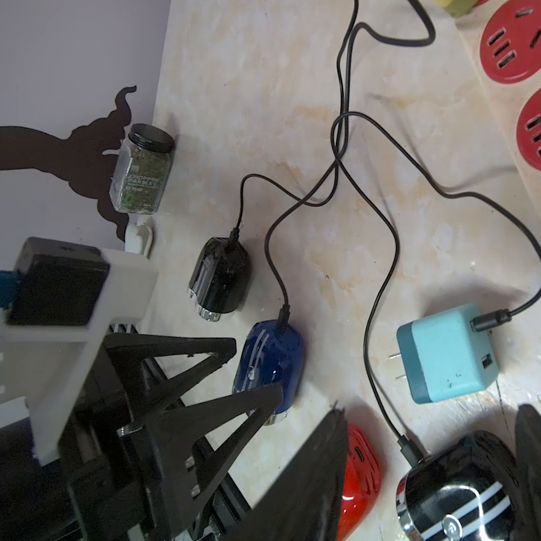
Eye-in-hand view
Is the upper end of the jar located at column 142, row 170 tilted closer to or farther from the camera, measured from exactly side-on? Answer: closer
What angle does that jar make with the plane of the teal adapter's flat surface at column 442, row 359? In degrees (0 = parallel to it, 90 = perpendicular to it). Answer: 4 degrees
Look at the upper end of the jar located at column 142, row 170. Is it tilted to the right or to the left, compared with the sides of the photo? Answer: right
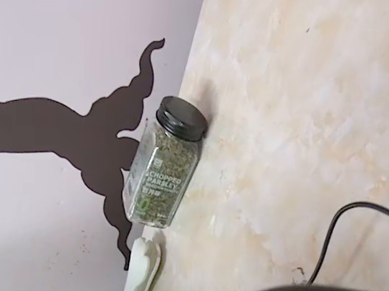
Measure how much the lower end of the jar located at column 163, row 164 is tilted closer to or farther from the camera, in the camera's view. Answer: 24 degrees farther
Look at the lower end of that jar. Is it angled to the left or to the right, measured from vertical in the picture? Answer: left
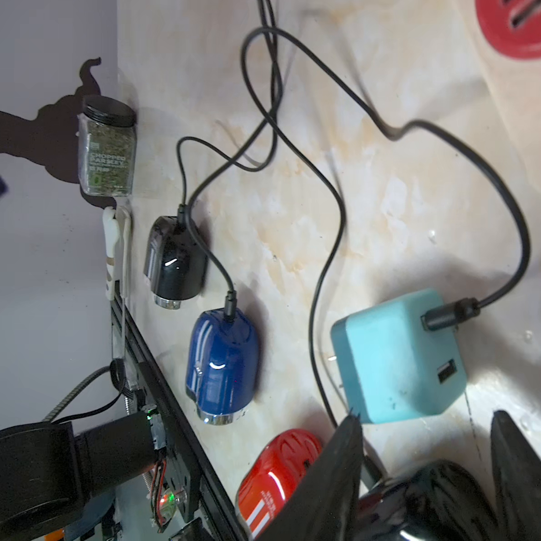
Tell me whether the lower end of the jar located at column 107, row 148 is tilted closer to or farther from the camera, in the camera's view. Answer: farther
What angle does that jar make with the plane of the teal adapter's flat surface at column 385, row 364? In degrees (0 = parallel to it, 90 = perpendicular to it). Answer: 6 degrees
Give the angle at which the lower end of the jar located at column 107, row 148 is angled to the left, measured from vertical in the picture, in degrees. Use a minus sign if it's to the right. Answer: 0
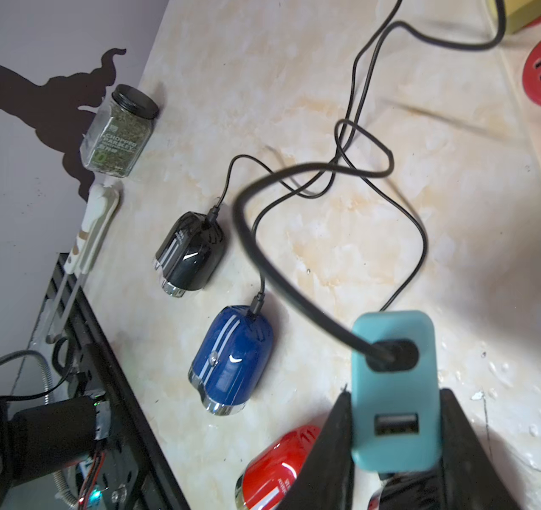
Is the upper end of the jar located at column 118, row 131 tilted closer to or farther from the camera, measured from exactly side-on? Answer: closer
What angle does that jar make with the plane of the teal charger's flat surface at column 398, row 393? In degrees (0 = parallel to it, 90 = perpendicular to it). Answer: 23 degrees
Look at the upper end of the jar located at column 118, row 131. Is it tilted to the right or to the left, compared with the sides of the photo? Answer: right
